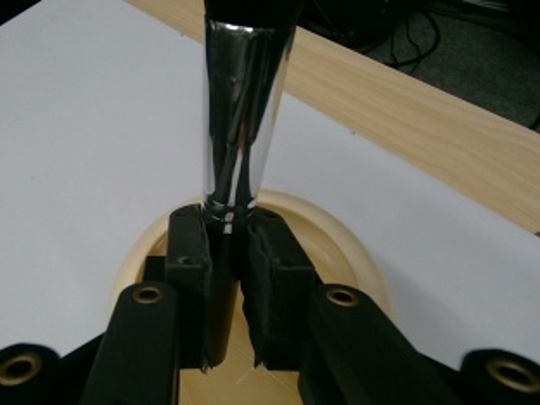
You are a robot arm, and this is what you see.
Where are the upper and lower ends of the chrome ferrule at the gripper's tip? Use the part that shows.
(252, 22) and (226, 232)

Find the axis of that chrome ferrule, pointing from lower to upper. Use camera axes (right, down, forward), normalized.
x=0.16, y=-0.77, z=-0.62

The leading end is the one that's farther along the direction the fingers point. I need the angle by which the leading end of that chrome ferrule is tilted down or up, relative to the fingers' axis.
67° down

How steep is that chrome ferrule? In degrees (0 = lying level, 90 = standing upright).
68°

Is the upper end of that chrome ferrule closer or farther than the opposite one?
Closer

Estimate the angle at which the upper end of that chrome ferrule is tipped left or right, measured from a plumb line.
11° right

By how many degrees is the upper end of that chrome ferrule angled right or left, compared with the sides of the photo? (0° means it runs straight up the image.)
7° right

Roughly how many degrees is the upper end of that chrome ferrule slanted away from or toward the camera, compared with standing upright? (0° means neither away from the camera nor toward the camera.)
19° away from the camera

